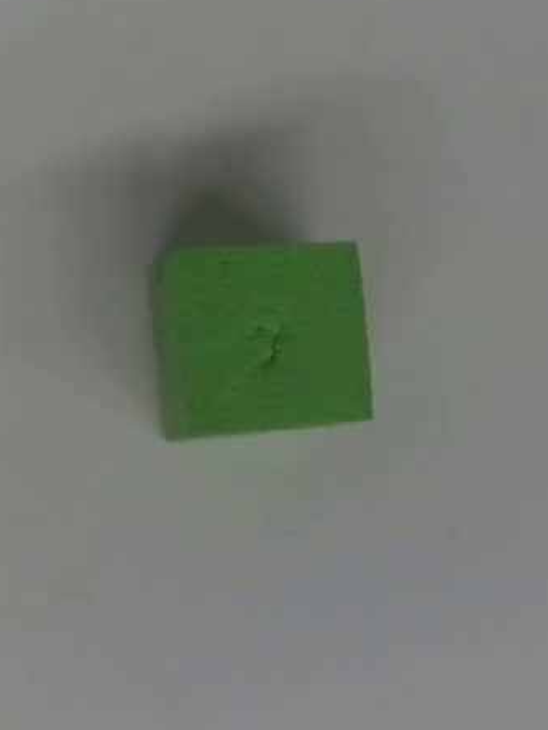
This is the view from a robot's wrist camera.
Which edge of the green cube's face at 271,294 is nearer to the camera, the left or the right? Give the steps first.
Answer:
Normal (right, down, forward): x=0.21, y=-0.12, z=-0.97
Result: Left
